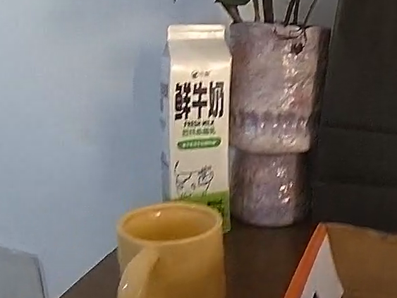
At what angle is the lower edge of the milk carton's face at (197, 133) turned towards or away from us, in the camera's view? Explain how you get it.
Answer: Normal (right, down, forward): x=0.22, y=0.20, z=-0.95
Result: away by 10 degrees
